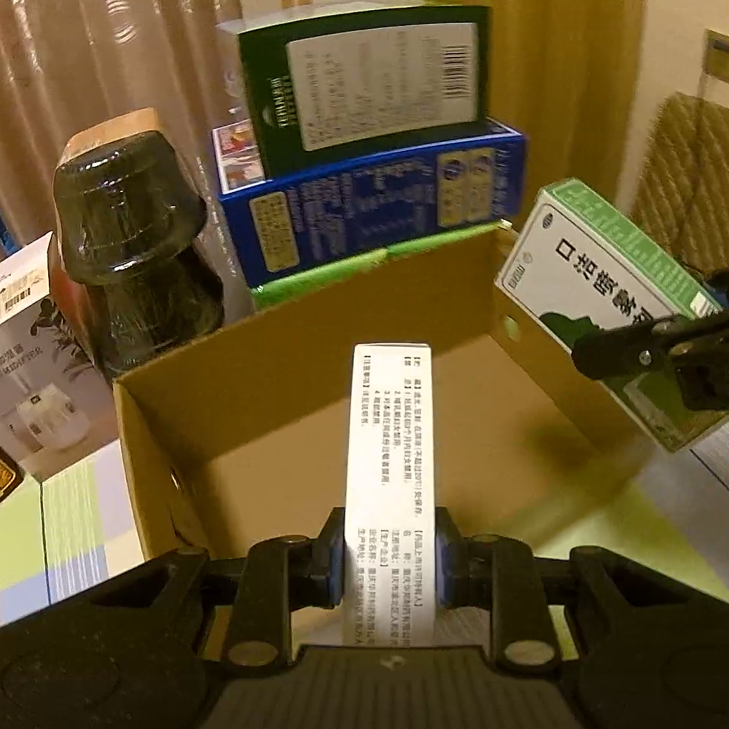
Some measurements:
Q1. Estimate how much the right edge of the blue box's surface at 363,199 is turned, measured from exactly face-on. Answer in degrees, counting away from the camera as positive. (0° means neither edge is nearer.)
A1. 20

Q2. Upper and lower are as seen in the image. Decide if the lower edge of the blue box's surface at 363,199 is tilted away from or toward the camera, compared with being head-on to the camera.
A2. Away from the camera

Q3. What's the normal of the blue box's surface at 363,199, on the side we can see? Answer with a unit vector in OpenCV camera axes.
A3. x=0.33, y=0.66, z=-0.67

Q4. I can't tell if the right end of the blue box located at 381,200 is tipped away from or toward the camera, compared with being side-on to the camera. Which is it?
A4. Away from the camera

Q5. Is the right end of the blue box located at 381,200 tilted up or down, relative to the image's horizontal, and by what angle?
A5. 14 deg up

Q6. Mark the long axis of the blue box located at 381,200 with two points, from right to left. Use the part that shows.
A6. 532,168 and 233,245

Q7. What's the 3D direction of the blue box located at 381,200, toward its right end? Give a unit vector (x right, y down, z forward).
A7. x=0.94, y=-0.33, z=0.13

